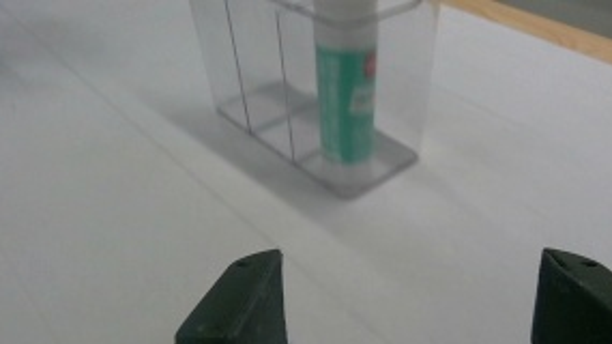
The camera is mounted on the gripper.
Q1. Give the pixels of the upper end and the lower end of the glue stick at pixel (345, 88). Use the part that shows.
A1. (344, 0) and (345, 166)

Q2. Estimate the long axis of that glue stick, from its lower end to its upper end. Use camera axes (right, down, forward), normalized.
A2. [-0.06, -0.75, -0.66]

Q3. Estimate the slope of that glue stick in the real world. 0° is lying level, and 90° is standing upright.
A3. 86°

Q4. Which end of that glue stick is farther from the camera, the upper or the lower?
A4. the lower end

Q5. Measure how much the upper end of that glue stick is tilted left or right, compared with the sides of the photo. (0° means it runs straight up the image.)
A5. 0°

